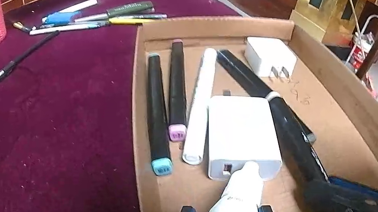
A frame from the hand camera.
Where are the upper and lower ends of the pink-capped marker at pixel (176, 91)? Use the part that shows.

(177, 41) and (178, 141)

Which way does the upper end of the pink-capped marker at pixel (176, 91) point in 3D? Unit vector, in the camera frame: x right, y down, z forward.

(-0.05, -0.67, 0.74)

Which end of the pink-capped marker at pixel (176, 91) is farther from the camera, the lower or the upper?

Upper.

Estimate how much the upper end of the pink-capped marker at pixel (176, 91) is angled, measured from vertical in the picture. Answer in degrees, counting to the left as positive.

1

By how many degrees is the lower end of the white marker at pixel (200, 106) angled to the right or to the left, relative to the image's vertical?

Left by 10 degrees.

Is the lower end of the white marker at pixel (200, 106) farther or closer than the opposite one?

Closer.

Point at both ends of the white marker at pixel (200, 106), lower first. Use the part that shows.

(189, 164) and (211, 48)

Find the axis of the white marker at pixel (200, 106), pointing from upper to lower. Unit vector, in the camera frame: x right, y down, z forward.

(-0.15, 0.67, -0.73)

